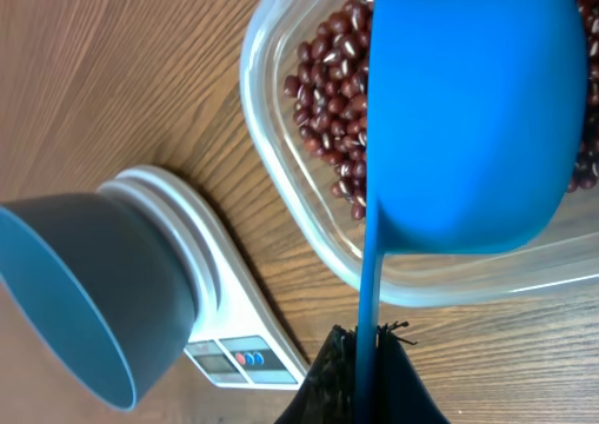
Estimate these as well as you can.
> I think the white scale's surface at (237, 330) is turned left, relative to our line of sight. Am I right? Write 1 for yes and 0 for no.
1
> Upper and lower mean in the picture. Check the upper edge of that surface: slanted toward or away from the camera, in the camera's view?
toward
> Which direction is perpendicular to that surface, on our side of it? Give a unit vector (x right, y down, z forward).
(-0.59, 0.46, -0.67)
